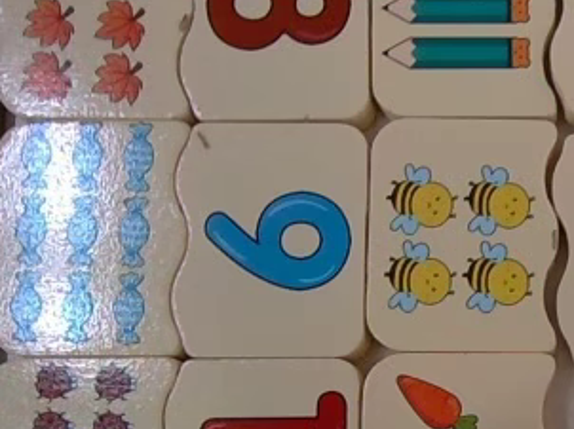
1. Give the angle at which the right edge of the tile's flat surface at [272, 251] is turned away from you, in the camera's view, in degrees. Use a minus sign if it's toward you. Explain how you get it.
Normal (right, down, forward): x=-0.38, y=-0.33, z=-0.87
Result: -24
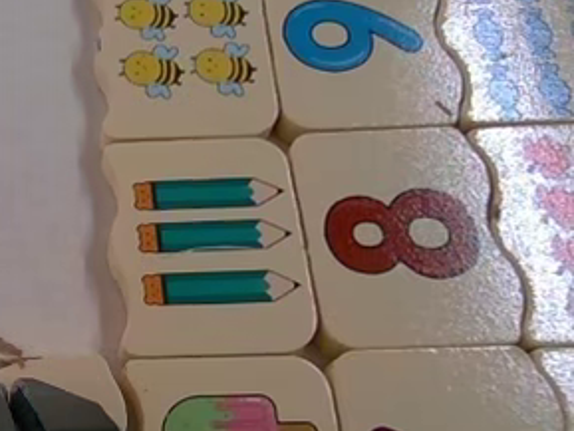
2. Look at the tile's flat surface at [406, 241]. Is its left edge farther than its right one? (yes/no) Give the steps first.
Normal (right, down, forward): x=0.28, y=-0.49, z=-0.83
Result: No
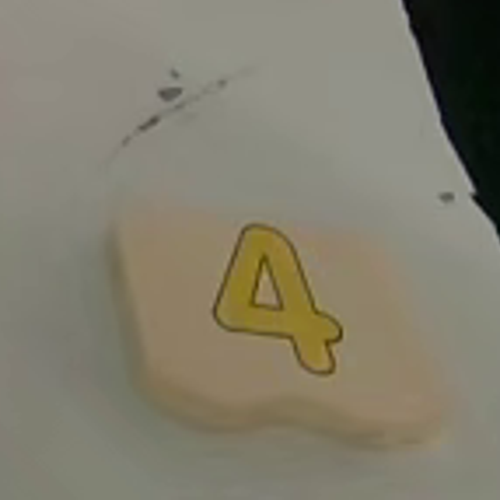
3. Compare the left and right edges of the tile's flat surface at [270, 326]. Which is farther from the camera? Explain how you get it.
Normal (right, down, forward): x=0.32, y=-0.64, z=-0.70
Result: Right
